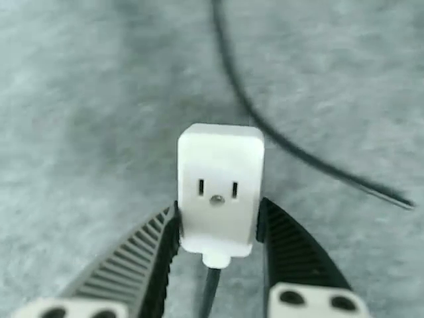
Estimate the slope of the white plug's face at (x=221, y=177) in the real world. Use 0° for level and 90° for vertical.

4°

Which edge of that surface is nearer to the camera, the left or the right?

the right edge

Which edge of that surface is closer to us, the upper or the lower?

the upper edge

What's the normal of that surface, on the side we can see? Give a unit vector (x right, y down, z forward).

(-0.17, 0.29, -0.94)

